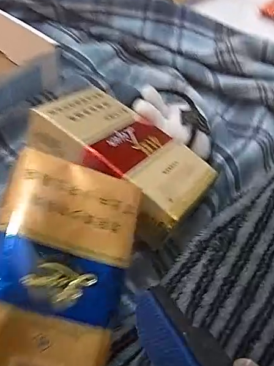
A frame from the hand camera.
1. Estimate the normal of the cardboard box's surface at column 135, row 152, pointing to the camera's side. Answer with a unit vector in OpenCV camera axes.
[0.38, -0.70, -0.60]
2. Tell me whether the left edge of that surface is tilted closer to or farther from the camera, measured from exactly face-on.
closer
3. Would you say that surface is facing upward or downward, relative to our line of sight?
up
